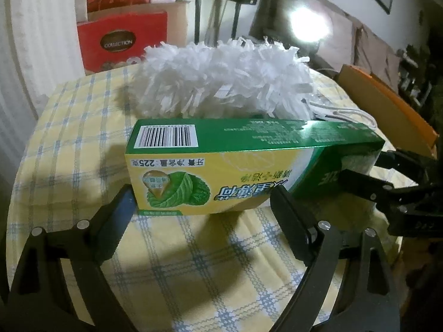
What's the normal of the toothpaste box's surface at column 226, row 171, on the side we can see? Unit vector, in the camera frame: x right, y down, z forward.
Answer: [0.19, 0.66, -0.72]
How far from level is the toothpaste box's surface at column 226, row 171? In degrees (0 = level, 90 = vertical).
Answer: 77 deg
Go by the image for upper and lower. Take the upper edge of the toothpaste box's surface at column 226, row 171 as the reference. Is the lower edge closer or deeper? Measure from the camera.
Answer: deeper
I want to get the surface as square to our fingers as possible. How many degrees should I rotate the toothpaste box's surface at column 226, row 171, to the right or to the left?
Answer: turn it 6 deg left
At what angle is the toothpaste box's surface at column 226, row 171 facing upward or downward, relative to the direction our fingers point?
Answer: 17 deg down
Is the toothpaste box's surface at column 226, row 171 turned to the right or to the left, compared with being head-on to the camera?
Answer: right
